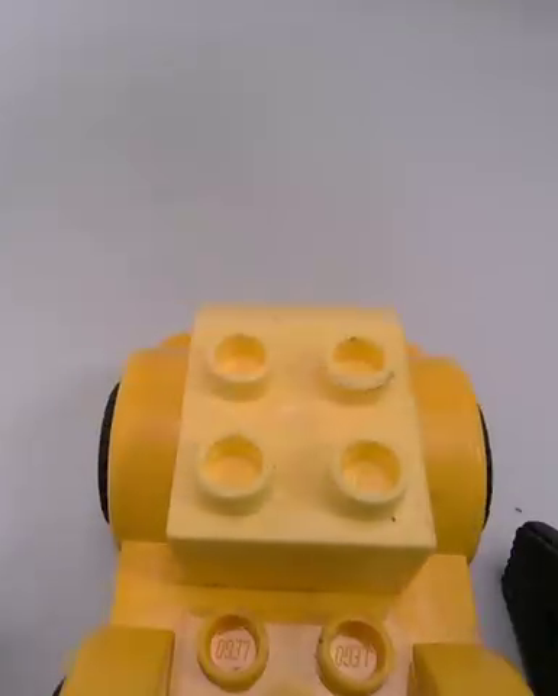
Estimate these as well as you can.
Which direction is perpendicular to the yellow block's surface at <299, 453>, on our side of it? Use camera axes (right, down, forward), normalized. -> [0.07, -0.57, -0.82]
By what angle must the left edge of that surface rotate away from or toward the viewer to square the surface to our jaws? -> Turn it away from the viewer by 1°.
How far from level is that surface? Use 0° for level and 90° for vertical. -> 4°.
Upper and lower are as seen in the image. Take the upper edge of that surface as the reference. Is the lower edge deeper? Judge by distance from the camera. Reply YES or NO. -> NO
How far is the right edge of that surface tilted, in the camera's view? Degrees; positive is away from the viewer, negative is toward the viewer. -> 7
